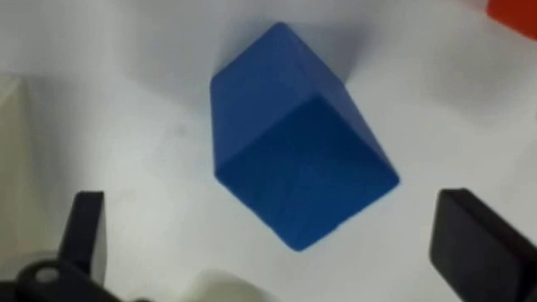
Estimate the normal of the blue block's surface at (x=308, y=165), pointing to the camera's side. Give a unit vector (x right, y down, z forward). [0.05, 0.41, -0.91]
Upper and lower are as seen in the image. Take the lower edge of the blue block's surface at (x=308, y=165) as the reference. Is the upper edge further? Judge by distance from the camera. No
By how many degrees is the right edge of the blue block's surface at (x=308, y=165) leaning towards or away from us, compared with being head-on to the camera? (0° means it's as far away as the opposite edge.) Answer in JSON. {"direction": "away", "degrees": 7}
